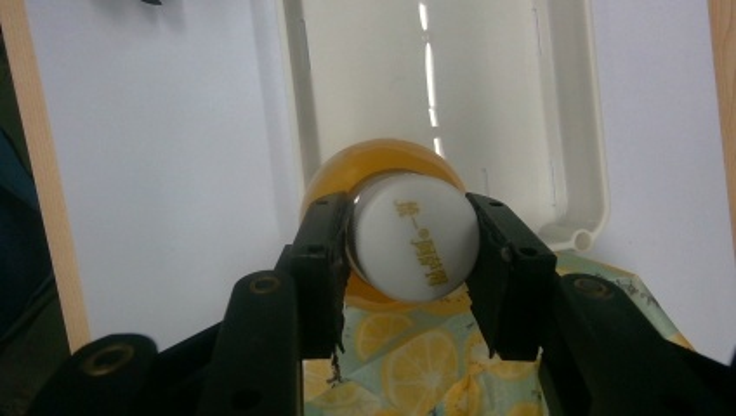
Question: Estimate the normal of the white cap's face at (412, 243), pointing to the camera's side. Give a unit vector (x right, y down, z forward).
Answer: x=0.07, y=-0.03, z=-1.00

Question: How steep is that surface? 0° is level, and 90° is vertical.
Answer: 7 deg

